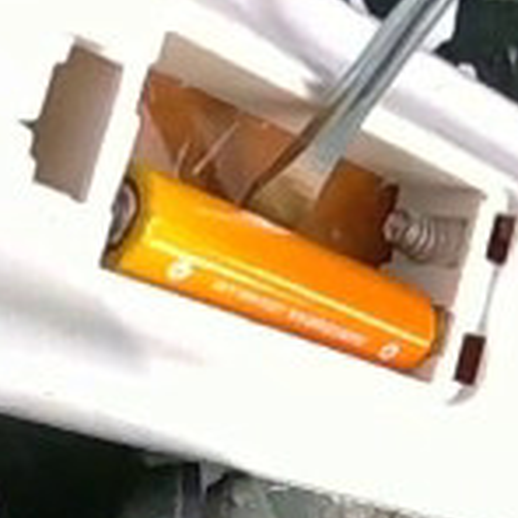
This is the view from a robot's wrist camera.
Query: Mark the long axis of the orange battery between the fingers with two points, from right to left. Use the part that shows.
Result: [438, 341] and [112, 212]
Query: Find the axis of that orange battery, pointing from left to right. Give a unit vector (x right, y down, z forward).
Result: (0.71, 0.29, 0.64)
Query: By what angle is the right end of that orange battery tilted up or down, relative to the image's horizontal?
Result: down by 22 degrees
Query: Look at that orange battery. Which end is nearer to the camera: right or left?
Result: left
